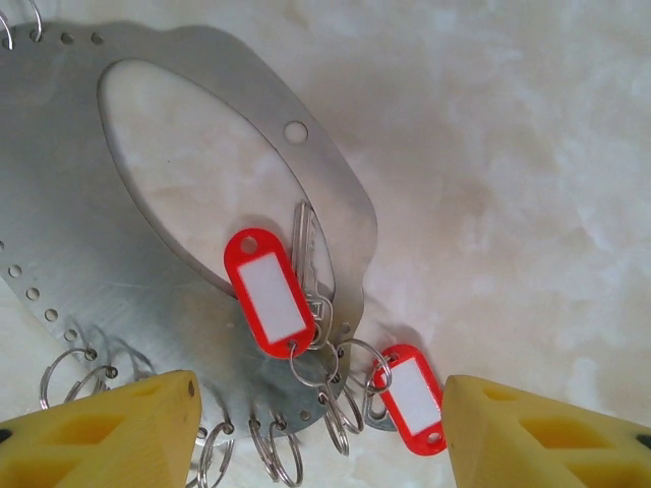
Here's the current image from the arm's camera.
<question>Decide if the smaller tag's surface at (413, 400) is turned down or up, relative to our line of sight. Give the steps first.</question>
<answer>Normal (right, down, forward): x=0.16, y=0.10, z=-0.98
Result: down</answer>
